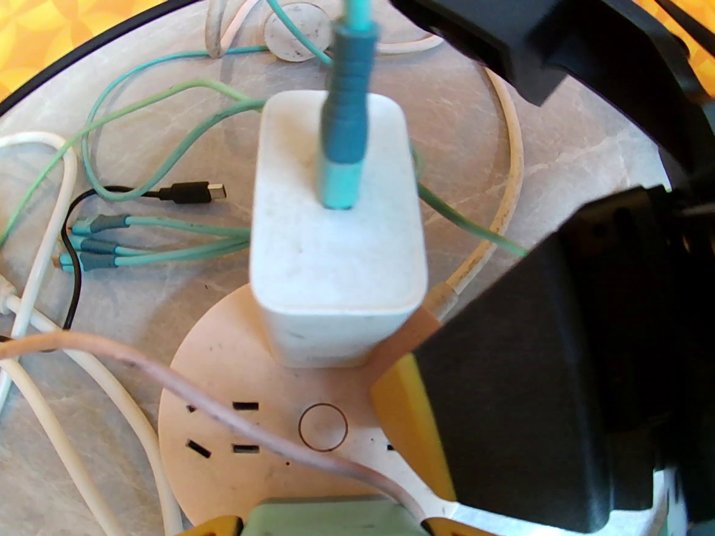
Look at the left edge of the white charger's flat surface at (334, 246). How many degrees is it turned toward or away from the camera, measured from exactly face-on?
6° toward.
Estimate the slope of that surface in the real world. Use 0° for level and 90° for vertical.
4°.
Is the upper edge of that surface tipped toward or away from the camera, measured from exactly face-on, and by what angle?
20° away.
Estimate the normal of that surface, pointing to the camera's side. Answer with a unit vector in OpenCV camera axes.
x=0.15, y=-0.30, z=-0.94
